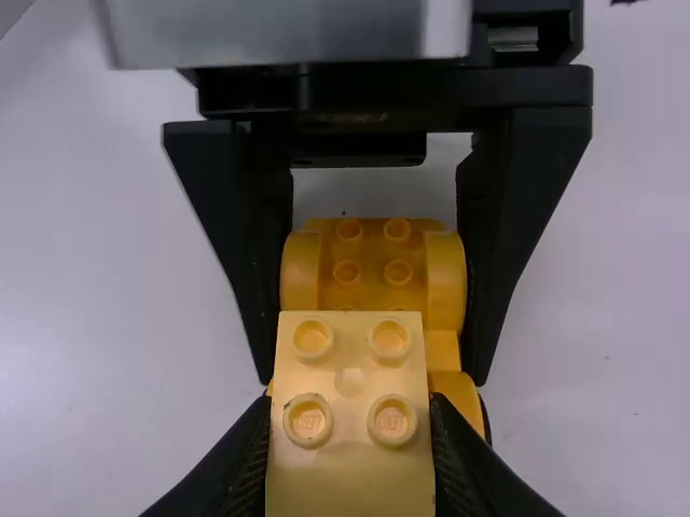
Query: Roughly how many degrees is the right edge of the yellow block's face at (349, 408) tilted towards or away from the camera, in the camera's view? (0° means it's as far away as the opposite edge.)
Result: 0 degrees
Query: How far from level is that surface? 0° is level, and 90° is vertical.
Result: 3 degrees
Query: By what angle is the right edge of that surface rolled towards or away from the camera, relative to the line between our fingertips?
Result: 0 degrees
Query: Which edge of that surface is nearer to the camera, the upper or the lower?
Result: lower
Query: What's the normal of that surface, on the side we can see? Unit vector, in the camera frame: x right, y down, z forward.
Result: (-0.02, -0.49, -0.87)
